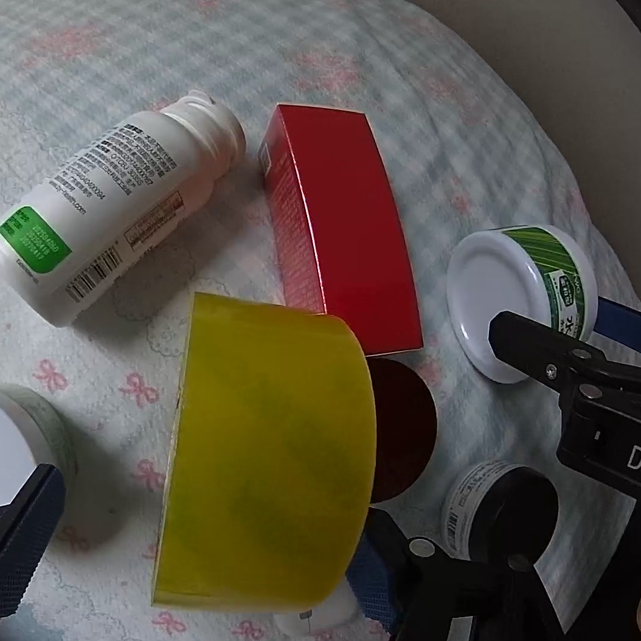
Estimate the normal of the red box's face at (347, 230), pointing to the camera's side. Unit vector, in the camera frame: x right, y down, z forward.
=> (0.37, -0.14, -0.92)
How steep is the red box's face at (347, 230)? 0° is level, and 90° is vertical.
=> 2°
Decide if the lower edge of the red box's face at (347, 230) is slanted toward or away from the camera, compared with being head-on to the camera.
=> toward the camera
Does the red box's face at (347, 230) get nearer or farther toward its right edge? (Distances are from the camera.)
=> farther
